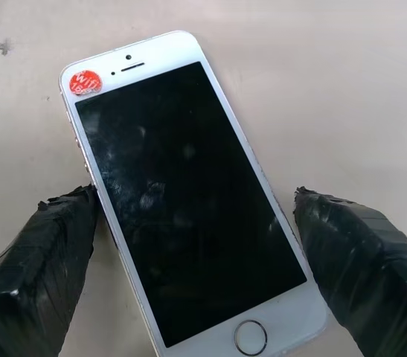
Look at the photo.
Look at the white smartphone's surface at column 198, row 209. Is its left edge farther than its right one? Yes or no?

no

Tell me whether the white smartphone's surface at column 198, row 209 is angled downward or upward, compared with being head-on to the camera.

up

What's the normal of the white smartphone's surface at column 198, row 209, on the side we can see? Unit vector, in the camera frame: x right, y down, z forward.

x=0.18, y=-0.29, z=-0.94

